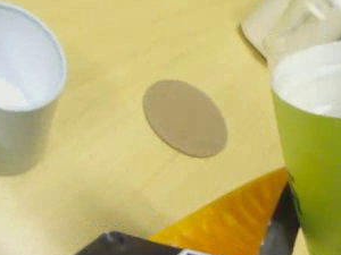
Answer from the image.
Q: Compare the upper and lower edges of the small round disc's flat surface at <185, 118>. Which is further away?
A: Upper
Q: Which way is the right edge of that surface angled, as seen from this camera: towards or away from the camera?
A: Away
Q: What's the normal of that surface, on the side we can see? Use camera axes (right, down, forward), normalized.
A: x=0.48, y=-0.51, z=-0.72
